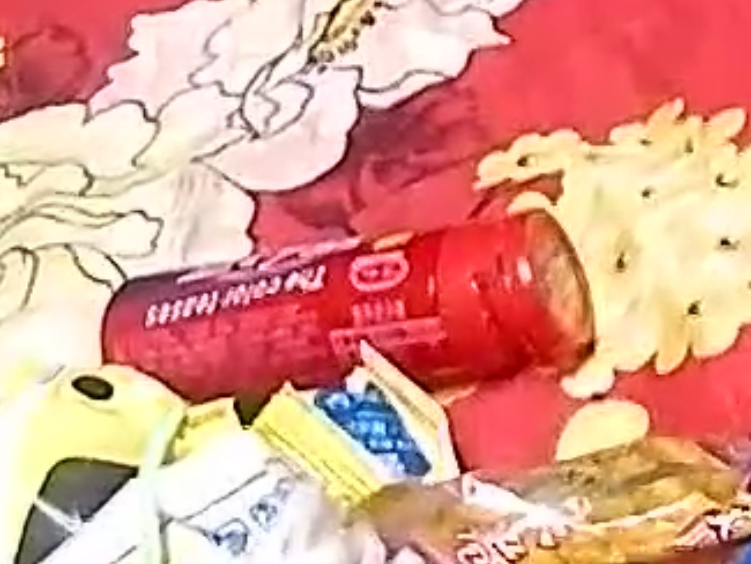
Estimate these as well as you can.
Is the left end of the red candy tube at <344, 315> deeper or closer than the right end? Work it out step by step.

Ends: left <102, 345>; right <589, 285>
Axis, right to left (right, down, forward): (-0.94, 0.12, 0.33)
Result: deeper

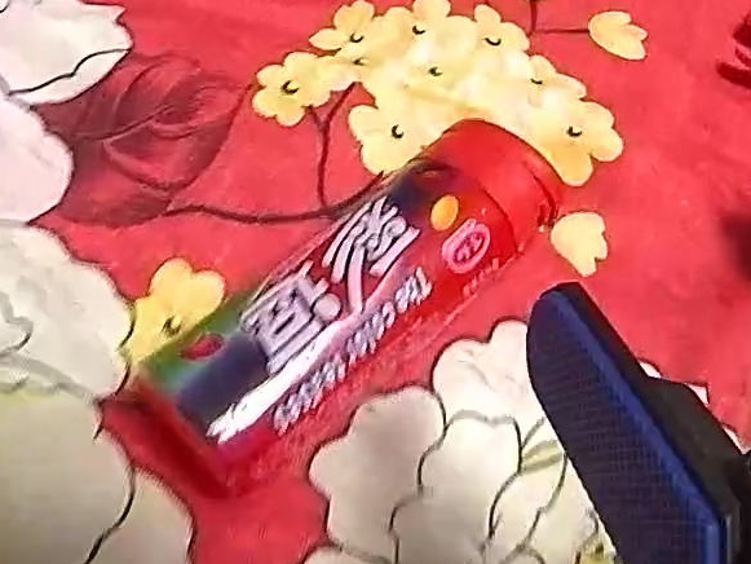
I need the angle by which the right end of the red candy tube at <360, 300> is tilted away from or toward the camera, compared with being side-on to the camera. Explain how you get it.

Ends: right <532, 148>; left <178, 440>
Axis, left to right (right, down, forward): (0.71, -0.59, 0.39)
Result: away from the camera by 23°

